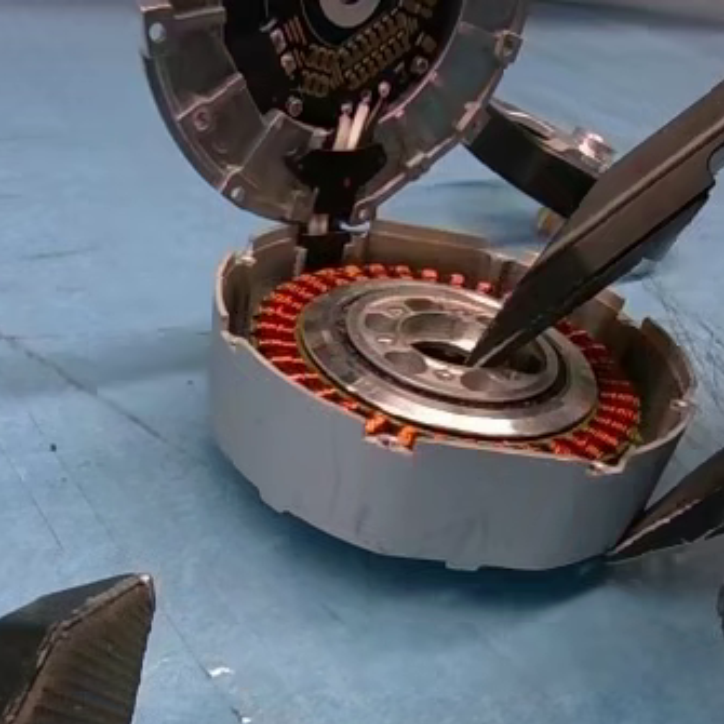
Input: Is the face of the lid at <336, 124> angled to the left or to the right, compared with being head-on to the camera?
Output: To the right.
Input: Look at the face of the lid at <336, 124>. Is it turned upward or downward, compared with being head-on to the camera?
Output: Downward.
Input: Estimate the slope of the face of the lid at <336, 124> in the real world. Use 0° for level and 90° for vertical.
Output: 84°.
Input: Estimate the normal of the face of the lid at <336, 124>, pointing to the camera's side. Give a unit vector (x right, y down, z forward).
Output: [0.50, 0.42, -0.76]
